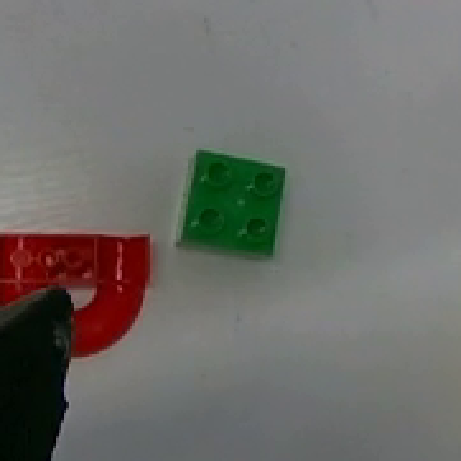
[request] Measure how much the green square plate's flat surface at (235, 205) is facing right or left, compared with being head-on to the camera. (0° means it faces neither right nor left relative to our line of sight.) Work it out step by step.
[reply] Normal (right, down, forward): (0.20, -0.05, -0.98)
Result: 12° right
